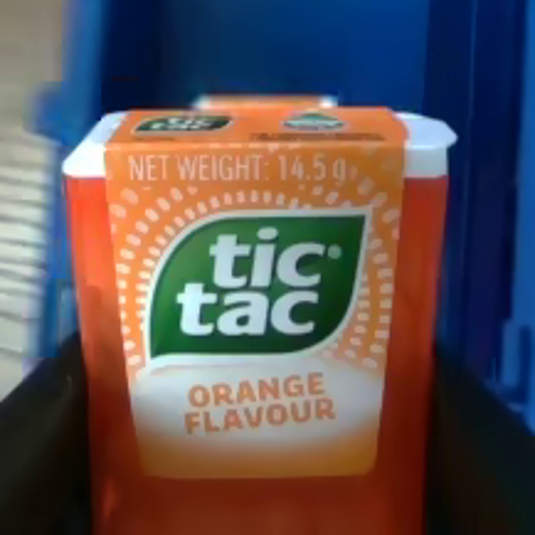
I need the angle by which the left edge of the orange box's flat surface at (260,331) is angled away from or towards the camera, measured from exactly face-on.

1° towards

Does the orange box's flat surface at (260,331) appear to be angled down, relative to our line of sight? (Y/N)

Y

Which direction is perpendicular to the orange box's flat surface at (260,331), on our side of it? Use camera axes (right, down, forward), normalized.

(0.02, 0.42, -0.91)

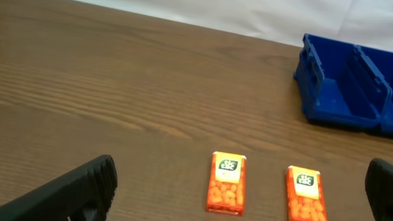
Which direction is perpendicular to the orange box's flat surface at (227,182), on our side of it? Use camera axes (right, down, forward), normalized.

(0.06, -0.70, -0.71)

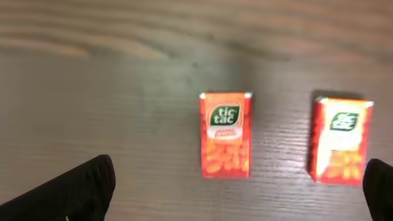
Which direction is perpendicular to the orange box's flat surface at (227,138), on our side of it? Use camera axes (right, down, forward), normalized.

(-0.15, 0.23, -0.96)

